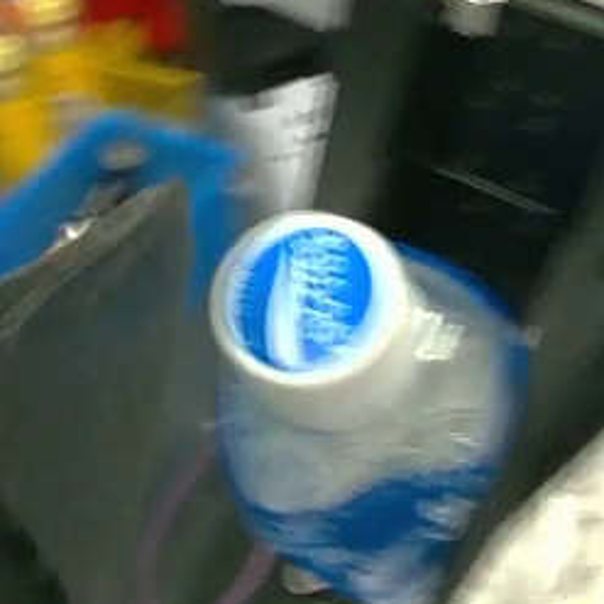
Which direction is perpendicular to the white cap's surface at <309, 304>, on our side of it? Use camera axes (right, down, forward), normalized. (-0.25, -0.29, -0.93)
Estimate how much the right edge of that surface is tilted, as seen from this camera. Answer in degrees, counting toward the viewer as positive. 15
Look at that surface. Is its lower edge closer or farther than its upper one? Closer.
